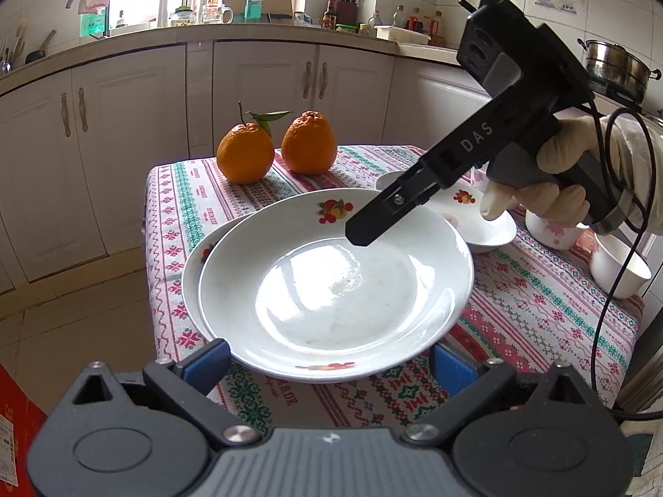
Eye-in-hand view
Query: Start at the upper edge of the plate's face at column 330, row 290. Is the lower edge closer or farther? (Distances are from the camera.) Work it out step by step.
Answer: Normal (right, down, forward): x=-0.03, y=-0.70, z=-0.71
Result: closer
